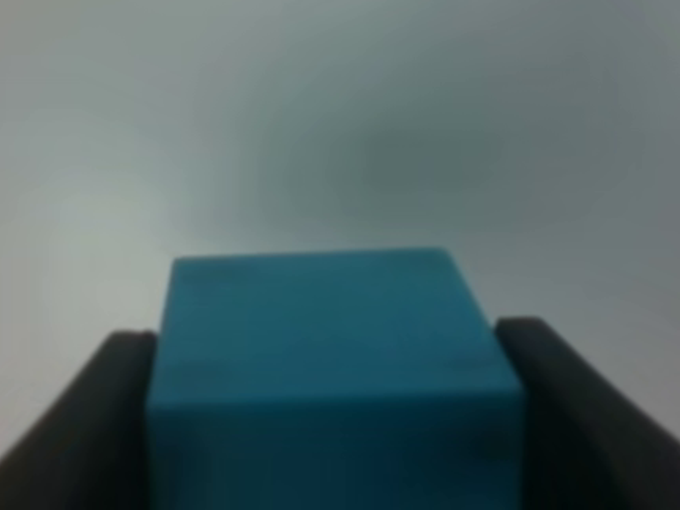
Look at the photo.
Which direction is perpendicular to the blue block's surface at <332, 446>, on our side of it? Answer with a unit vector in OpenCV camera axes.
x=0.12, y=0.30, z=-0.95
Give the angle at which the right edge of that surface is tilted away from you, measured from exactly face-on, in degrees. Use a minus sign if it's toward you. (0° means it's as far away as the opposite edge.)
7
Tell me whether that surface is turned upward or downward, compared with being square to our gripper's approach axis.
Upward
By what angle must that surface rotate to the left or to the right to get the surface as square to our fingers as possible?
Turn it to the left by 2°
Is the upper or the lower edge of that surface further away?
The lower edge
